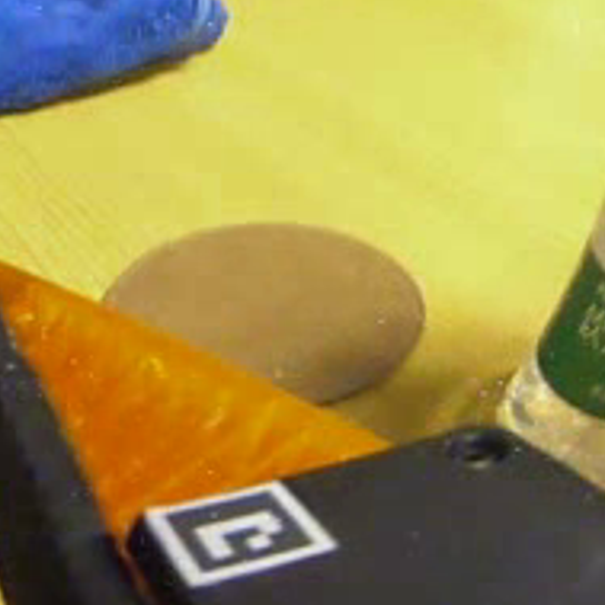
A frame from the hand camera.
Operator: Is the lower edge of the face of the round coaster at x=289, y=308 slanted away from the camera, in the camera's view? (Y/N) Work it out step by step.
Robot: Normal (right, down, forward): (0.16, -0.75, -0.64)
Result: N
